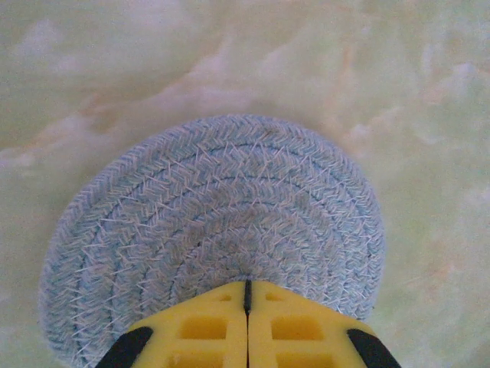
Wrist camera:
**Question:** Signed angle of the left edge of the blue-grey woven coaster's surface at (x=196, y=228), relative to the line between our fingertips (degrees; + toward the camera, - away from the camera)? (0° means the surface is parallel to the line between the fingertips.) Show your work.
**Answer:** Normal (right, down, forward): (0.26, 0.22, -0.94)
Line between the fingertips: (1.00, 0.01, -0.02)
Result: 16

